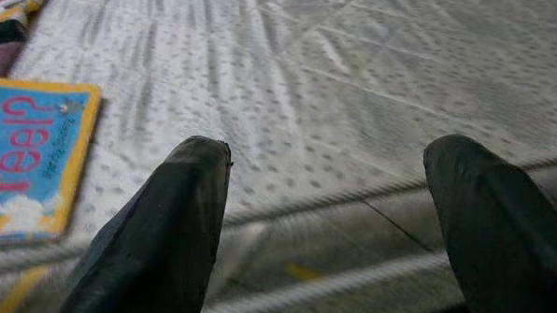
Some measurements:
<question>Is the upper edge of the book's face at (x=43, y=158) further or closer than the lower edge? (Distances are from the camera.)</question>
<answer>Further</answer>
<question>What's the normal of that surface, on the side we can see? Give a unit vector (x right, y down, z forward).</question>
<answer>x=0.19, y=-0.68, z=-0.71</answer>
